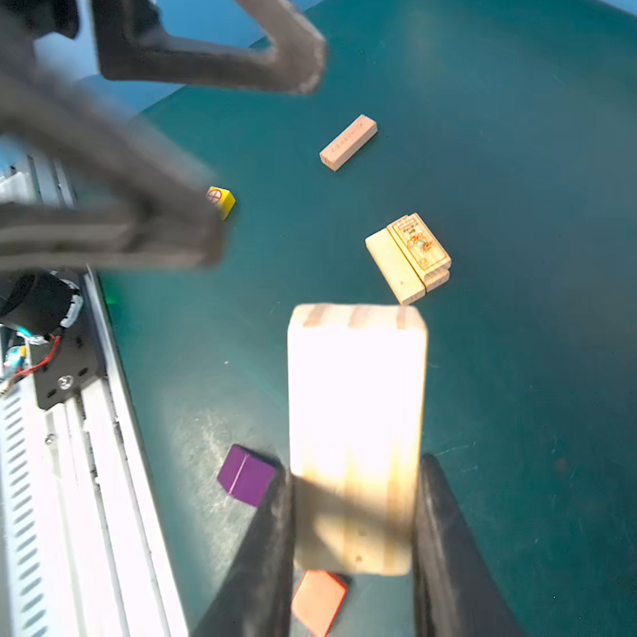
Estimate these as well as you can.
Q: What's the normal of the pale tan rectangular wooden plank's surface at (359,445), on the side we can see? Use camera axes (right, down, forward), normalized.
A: (-0.10, 0.30, -0.95)
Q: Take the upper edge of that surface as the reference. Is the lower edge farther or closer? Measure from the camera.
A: farther
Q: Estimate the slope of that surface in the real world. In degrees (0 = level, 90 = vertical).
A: 41°
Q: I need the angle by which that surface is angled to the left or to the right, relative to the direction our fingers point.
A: left by 4°
